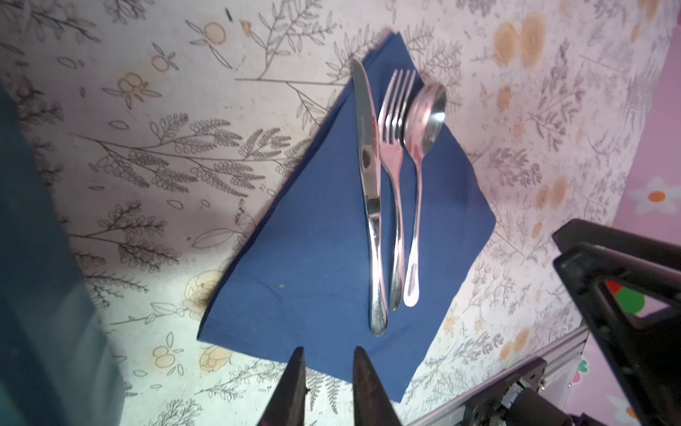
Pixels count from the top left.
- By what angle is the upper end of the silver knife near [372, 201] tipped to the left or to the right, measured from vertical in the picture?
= To the left by 4 degrees.
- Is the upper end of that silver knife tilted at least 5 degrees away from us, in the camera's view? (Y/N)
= N
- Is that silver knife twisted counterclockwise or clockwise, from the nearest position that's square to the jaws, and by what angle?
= Counterclockwise by 7 degrees.
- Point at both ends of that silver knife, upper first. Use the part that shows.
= [362, 56] and [380, 335]
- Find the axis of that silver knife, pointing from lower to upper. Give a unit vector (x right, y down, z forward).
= [-0.11, -0.96, -0.26]
